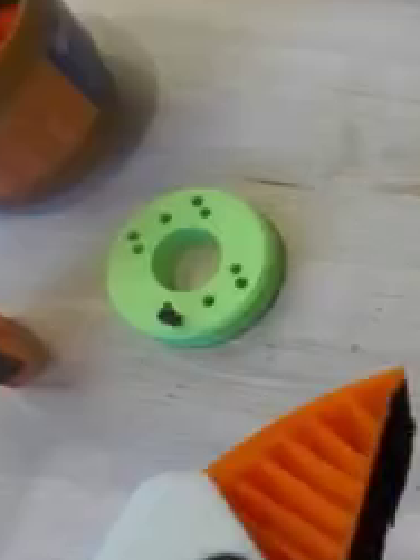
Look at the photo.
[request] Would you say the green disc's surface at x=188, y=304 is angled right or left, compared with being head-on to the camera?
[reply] left
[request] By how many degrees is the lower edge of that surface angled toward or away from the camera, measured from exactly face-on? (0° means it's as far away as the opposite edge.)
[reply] 23 degrees toward
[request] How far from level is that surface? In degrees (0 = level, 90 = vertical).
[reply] 0 degrees
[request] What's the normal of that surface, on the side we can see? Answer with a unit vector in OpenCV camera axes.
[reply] x=-0.43, y=-0.37, z=-0.83
